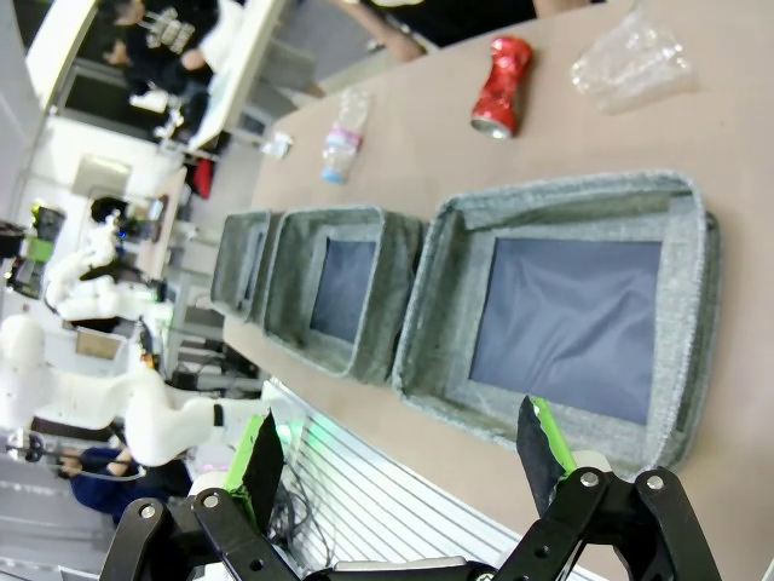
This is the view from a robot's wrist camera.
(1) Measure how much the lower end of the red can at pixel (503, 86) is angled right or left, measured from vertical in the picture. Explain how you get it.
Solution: Ends: lower (489, 135); upper (516, 37)
Result: left by 16°
